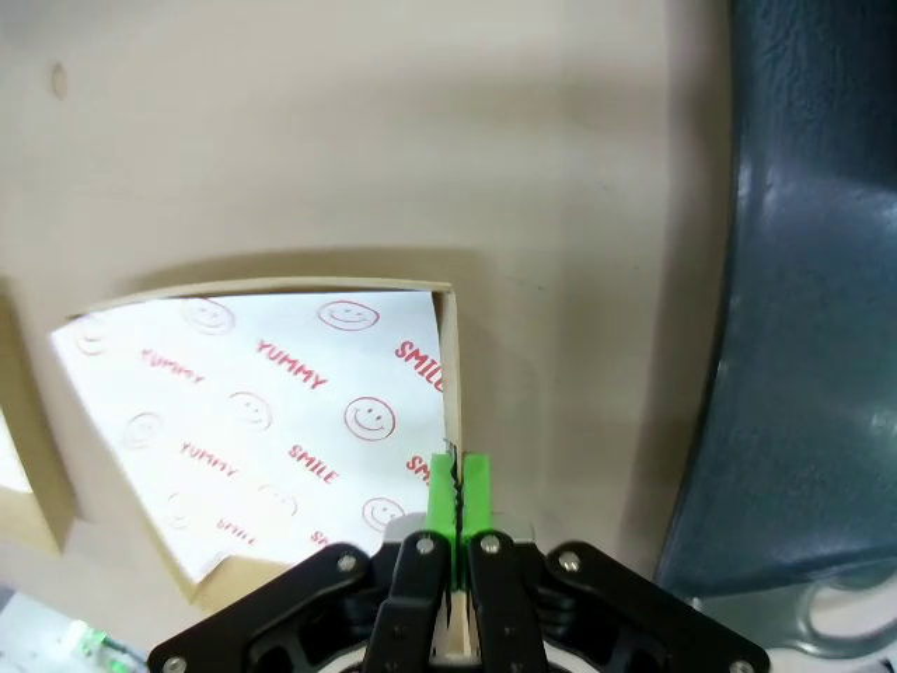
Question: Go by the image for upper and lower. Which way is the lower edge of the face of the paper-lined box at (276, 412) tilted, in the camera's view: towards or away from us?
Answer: Away.

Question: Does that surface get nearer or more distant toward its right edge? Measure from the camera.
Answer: Nearer.

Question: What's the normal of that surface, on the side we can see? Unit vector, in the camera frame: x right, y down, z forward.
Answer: x=-0.12, y=0.44, z=-0.89

